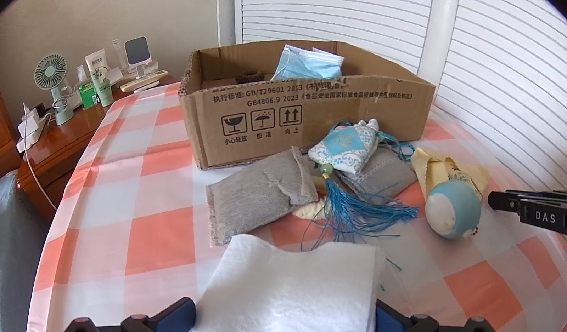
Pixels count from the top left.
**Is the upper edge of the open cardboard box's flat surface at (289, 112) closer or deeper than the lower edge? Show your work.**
Normal (right, down, forward): (0.28, 0.58, -0.77)
Result: Closer

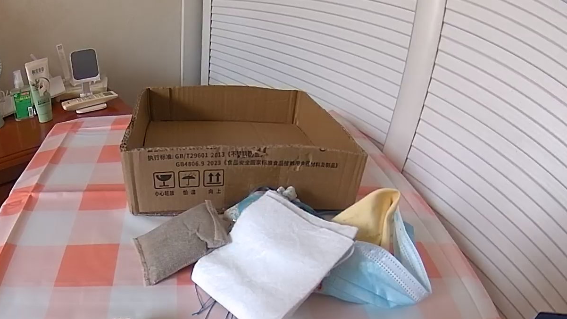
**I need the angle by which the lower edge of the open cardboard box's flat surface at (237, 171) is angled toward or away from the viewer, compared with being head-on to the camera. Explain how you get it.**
Normal (right, down, forward): (0.26, 0.46, -0.85)
Result: 30 degrees away

